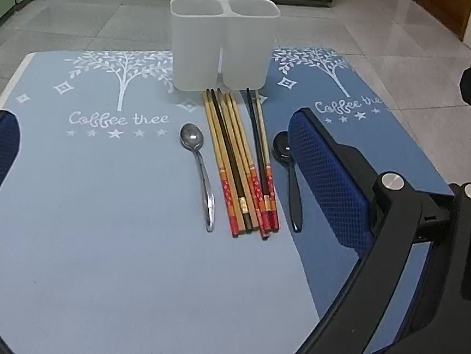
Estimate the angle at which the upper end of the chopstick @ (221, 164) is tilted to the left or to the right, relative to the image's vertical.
To the left by 12 deg
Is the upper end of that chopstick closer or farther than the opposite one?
Farther
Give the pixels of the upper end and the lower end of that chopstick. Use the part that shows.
(205, 91) and (236, 236)
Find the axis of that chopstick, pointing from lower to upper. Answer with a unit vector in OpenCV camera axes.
x=-0.20, y=-0.77, z=0.60
